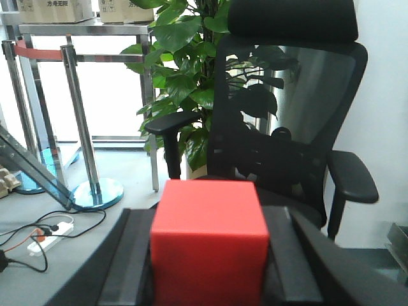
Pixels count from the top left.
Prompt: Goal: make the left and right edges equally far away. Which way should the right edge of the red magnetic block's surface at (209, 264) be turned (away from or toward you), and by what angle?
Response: turn it toward me by 1°

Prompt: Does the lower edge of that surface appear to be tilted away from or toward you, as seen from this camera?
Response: away

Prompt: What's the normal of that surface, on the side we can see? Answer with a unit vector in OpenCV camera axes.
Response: (0.00, 0.41, -0.91)

